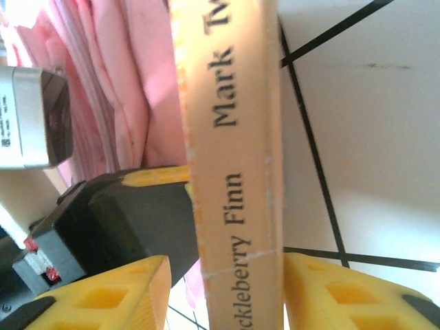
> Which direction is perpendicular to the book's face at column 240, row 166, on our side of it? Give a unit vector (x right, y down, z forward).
(-0.15, 0.31, -0.94)
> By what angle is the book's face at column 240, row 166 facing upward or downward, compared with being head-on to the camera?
Downward by 18 degrees
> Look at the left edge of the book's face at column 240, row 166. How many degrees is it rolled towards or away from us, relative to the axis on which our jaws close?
Away from us by 8 degrees
